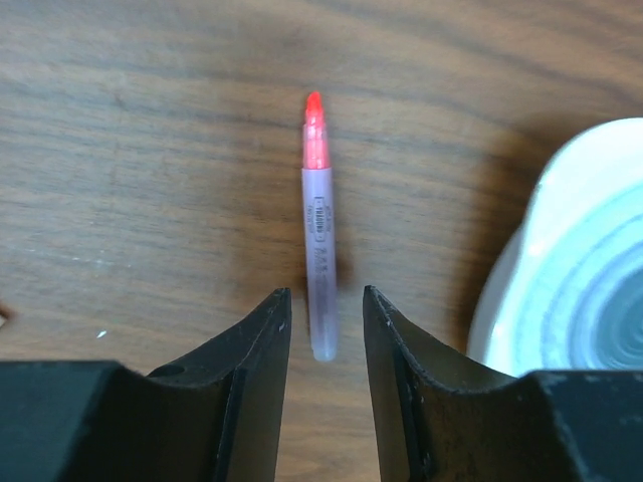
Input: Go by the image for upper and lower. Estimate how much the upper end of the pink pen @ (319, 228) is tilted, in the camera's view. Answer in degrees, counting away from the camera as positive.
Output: -17
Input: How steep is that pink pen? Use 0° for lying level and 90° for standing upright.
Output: 1 degree
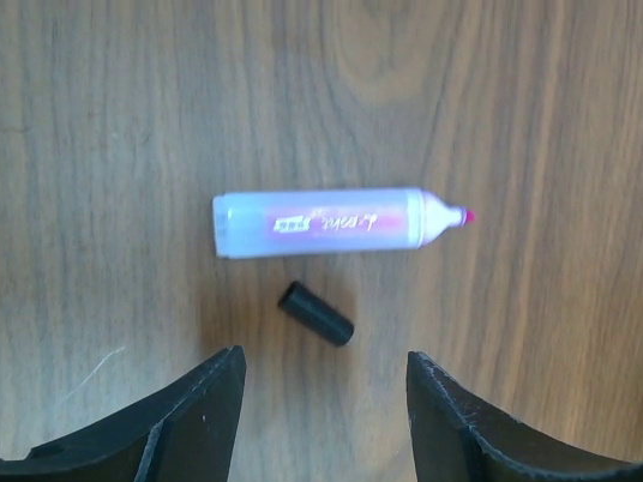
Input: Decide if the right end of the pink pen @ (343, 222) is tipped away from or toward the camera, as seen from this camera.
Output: away
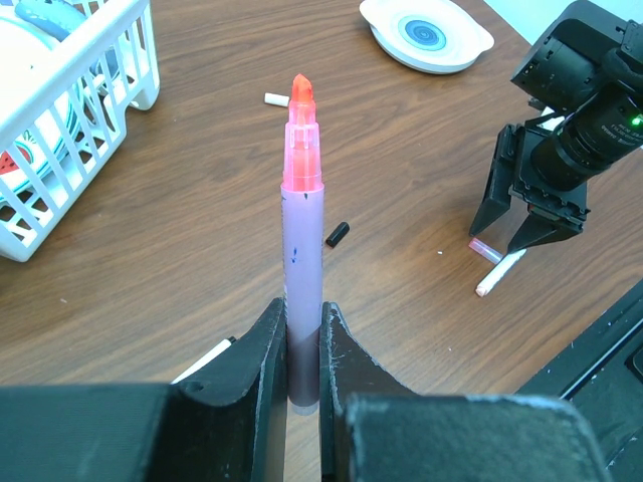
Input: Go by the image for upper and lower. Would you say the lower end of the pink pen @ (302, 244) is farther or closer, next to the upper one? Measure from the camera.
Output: farther
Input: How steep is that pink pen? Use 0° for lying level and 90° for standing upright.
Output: 51 degrees
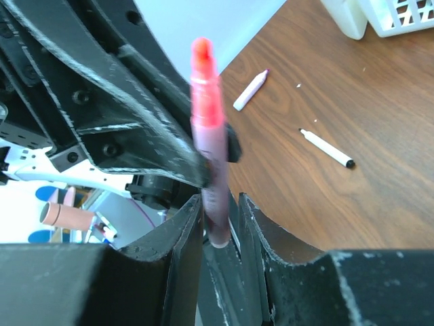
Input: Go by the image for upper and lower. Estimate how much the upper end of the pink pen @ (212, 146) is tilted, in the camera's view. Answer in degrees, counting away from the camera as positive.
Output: -45
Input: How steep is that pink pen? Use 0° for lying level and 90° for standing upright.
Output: 49 degrees
